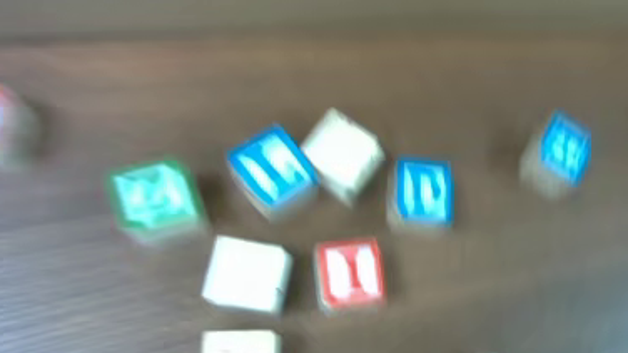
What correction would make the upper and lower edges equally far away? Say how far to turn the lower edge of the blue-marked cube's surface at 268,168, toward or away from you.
Turn it away from me by 19°.
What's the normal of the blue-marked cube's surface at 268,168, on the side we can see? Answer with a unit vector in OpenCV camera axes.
[0.05, -0.31, -0.95]
